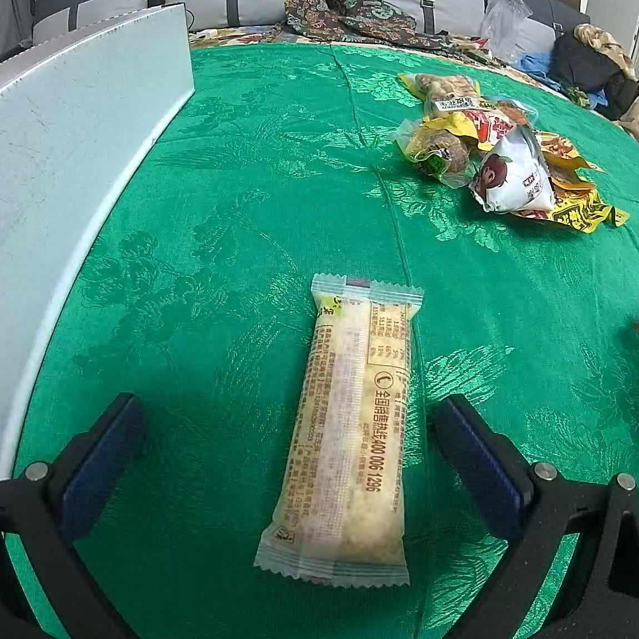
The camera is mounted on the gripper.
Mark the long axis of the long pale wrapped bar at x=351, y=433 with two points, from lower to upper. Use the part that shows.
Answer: x=321, y=585 and x=370, y=277
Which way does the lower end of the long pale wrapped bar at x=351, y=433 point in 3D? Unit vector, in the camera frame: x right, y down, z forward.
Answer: (-0.16, 0.85, -0.50)
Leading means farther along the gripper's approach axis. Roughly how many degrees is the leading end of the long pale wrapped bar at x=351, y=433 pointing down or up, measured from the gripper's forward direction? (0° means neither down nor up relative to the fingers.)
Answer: 42 degrees up
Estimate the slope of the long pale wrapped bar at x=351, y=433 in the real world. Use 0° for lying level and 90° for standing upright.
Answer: 2 degrees
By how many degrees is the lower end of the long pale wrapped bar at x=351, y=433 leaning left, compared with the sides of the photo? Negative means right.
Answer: 9
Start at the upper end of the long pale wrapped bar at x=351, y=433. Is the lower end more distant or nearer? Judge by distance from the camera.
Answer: Nearer
